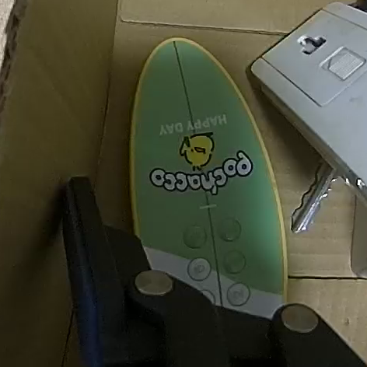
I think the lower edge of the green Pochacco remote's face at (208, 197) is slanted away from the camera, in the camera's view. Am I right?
No.
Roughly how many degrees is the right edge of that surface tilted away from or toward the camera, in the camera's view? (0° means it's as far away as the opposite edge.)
Away from the camera by 6 deg.
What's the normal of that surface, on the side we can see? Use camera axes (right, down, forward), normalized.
[0.06, -0.18, -0.98]
